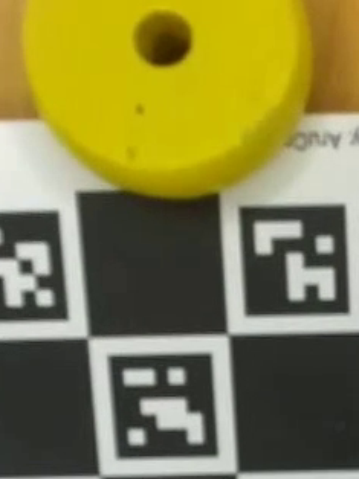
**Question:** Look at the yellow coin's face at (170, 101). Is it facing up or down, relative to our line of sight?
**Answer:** up

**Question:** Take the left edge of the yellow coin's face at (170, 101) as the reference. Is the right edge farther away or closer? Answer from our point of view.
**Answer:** closer

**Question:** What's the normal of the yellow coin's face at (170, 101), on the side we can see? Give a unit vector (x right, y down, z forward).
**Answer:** (-0.23, -0.25, -0.94)

